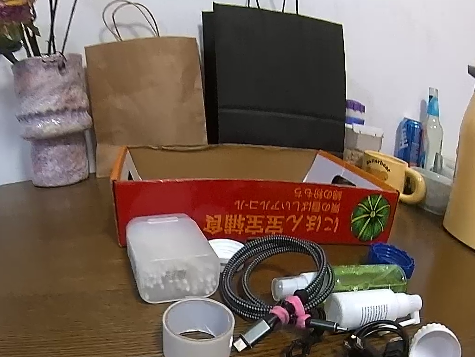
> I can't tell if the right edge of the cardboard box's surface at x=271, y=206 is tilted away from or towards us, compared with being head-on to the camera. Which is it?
Away.
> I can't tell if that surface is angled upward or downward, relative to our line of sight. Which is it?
Down.
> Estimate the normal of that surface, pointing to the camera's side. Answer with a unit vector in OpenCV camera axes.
(0.25, 0.29, -0.92)
